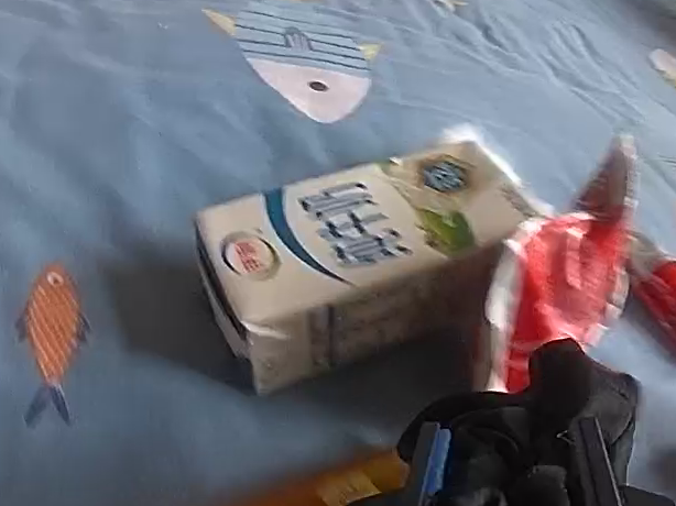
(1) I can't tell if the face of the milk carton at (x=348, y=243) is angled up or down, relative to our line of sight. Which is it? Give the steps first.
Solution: Normal (right, down, forward): [0.04, -0.68, -0.73]
Result: up
